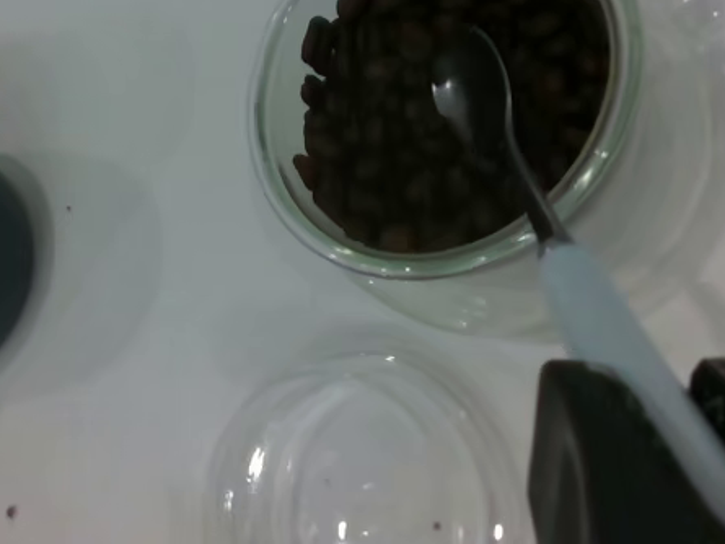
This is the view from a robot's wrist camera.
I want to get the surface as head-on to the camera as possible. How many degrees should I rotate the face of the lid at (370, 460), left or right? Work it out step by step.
Normal (right, down, forward): [-0.42, -0.17, -0.89]
Result: Turn it right by 25 deg

